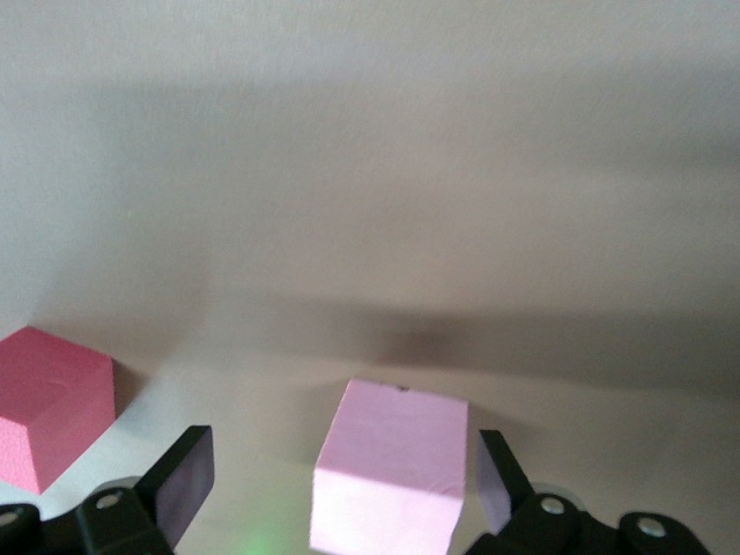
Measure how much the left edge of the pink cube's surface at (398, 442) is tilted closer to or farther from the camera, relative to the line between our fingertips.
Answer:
closer by 6 deg
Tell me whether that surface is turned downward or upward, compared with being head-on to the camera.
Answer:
up
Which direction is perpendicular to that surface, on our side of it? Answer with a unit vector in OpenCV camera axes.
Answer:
(0.07, -0.88, -0.47)
